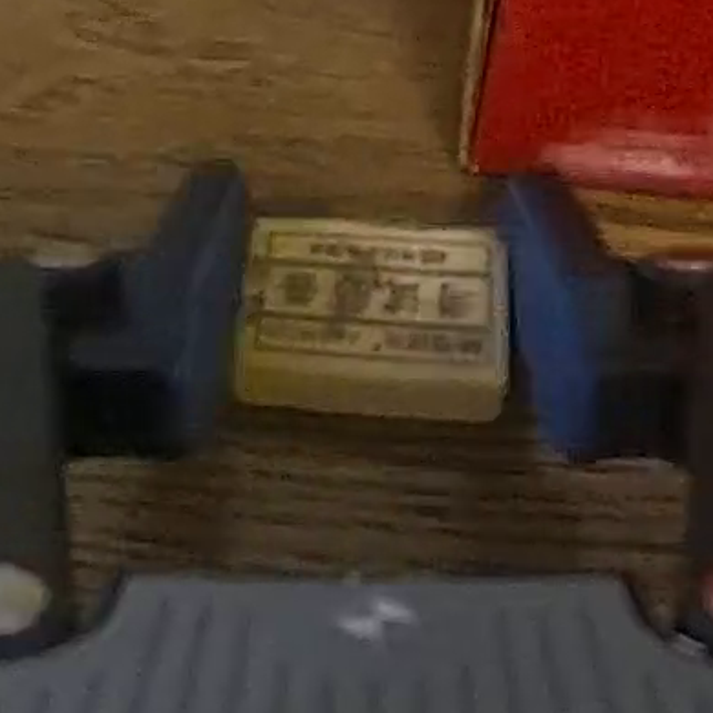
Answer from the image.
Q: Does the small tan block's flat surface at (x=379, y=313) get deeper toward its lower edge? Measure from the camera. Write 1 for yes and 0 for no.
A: 0
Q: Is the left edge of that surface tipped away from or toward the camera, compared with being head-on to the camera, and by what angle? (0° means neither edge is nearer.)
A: 0 degrees
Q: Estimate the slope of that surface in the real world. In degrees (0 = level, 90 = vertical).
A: 5 degrees
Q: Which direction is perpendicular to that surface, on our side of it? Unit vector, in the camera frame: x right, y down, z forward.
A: (-0.01, -0.43, -0.90)
